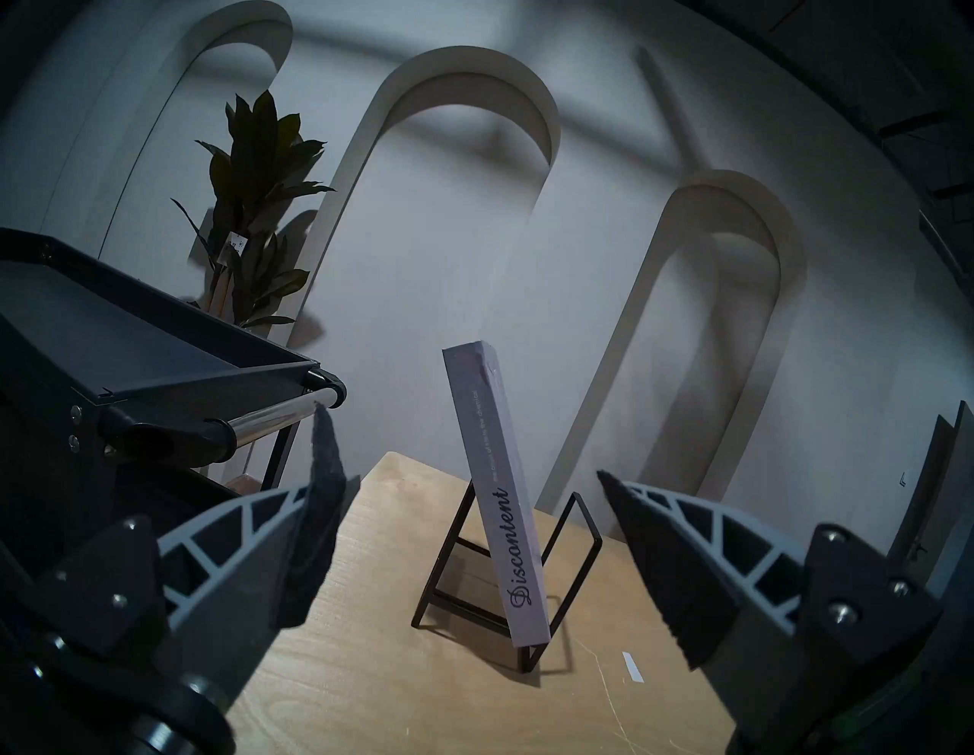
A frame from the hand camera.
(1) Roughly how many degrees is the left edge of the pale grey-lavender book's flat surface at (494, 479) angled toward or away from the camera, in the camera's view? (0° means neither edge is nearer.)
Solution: 2° away
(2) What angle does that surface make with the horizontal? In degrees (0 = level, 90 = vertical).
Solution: 90°
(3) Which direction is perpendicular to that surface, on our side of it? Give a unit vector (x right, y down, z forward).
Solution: [-0.05, 0.05, -1.00]
